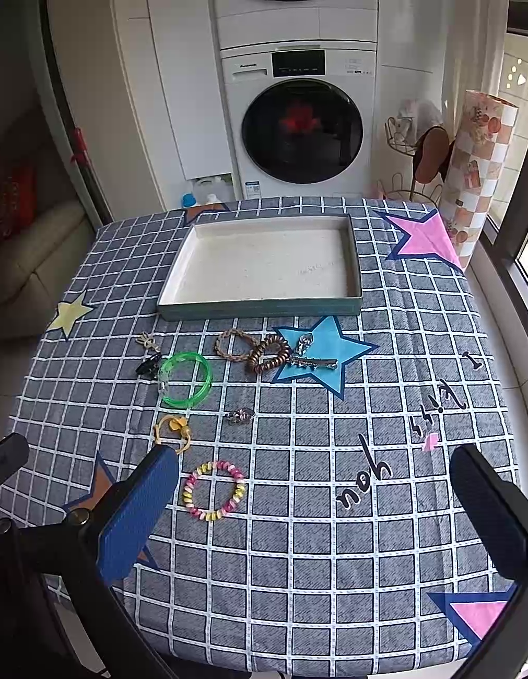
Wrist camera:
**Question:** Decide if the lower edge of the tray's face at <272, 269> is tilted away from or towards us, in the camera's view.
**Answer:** towards us

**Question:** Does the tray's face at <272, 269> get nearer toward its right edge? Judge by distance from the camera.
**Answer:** yes

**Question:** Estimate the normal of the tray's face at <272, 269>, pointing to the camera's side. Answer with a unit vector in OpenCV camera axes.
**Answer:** [-0.16, -0.59, -0.80]

